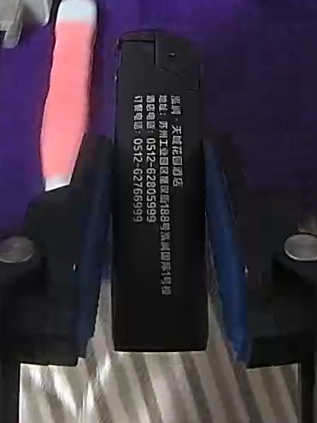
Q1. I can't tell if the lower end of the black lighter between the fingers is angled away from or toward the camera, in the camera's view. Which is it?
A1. toward

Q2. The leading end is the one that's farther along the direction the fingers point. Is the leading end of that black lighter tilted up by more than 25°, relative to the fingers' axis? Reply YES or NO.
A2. YES

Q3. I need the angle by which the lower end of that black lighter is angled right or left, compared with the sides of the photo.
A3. right by 1°

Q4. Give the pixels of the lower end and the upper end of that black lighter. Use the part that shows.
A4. (163, 353) and (155, 31)

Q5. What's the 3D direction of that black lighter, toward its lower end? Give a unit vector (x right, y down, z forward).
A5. [0.02, 0.99, -0.16]

